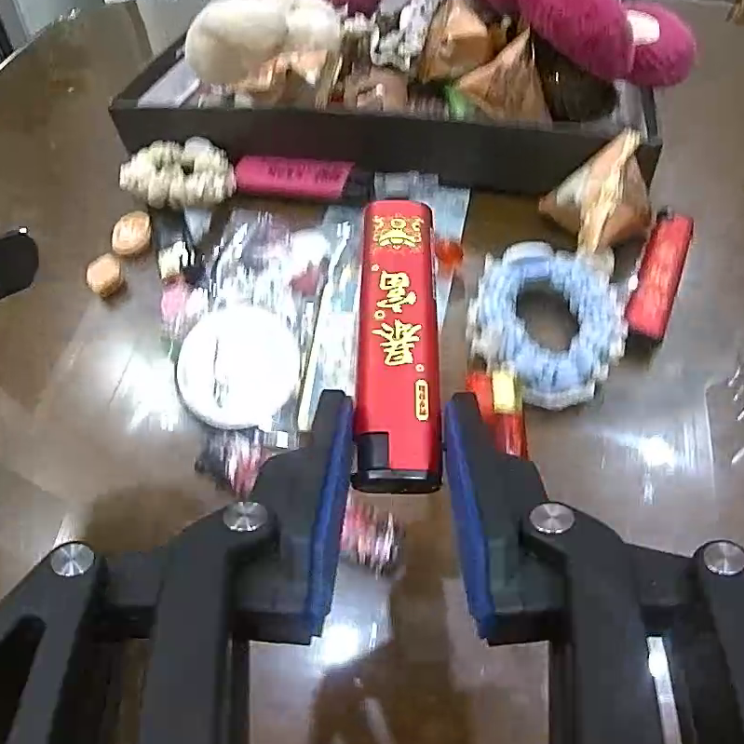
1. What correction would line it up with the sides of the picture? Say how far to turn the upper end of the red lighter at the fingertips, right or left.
turn it left by 1 deg
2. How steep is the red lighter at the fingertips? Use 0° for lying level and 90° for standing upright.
7 deg
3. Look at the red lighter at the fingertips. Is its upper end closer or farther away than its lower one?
farther away
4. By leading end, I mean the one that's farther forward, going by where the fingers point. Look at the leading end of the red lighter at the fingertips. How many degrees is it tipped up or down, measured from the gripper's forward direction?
up by 39 deg
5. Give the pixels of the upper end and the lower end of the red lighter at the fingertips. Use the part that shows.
(399, 199) and (394, 492)
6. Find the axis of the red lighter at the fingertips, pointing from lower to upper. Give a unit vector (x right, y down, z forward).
x=0.04, y=-0.91, z=0.41
